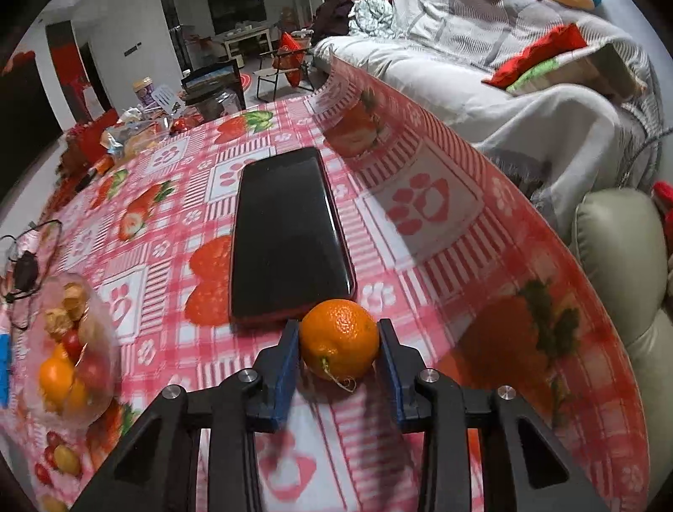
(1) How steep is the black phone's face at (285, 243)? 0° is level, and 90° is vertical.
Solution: 1 degree
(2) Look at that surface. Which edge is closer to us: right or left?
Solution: Right
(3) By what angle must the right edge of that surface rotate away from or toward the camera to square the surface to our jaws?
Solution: Turn it away from the camera by 6 degrees
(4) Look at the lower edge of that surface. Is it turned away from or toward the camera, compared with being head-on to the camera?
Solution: Toward
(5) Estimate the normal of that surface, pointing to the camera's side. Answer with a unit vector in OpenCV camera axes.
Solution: x=-0.12, y=-0.58, z=-0.81
